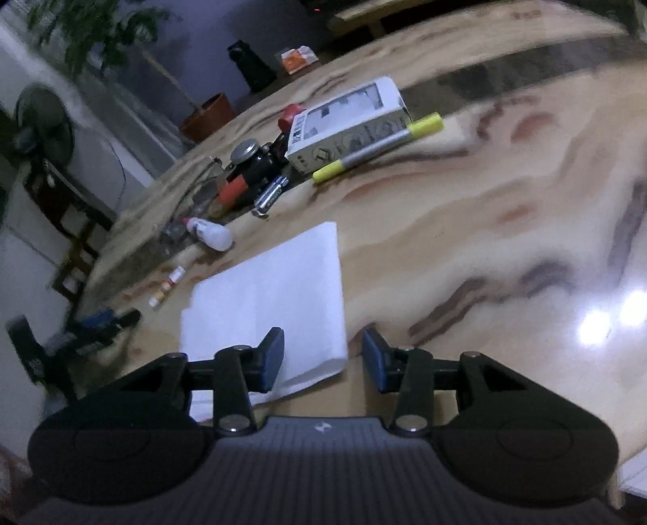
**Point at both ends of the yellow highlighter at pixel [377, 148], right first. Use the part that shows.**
[442, 119] and [313, 180]

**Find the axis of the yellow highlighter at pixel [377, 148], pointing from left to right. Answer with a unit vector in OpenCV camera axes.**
[0.87, -0.39, -0.31]

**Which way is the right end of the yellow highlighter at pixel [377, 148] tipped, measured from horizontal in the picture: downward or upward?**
upward

